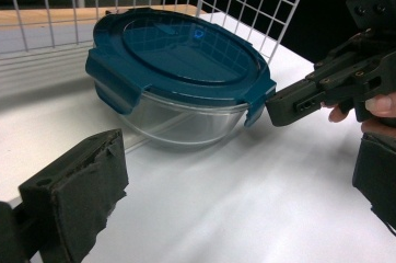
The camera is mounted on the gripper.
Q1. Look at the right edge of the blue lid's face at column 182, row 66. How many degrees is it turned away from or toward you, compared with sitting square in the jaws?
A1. 17° away from me

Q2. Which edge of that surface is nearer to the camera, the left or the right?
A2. the left edge

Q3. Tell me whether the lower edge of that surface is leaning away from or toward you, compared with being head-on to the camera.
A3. toward me

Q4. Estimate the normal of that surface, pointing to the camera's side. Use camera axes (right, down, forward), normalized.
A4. x=0.23, y=-0.68, z=-0.70

